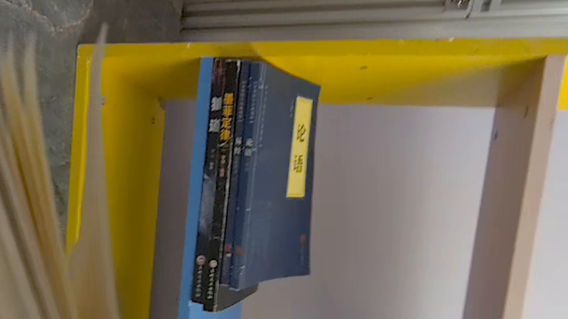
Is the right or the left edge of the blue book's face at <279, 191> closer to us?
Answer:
Left
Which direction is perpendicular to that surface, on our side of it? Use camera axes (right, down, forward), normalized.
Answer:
(0.86, 0.04, -0.51)
